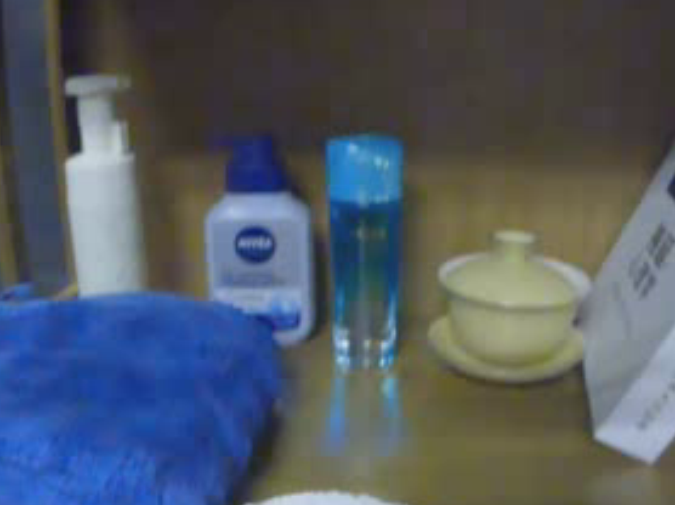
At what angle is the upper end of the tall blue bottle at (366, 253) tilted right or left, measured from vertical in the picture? 0°
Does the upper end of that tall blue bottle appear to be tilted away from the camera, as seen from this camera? No
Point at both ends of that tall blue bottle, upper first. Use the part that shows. (365, 134) and (366, 372)
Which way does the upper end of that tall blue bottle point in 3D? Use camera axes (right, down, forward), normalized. (-0.02, -0.93, -0.37)
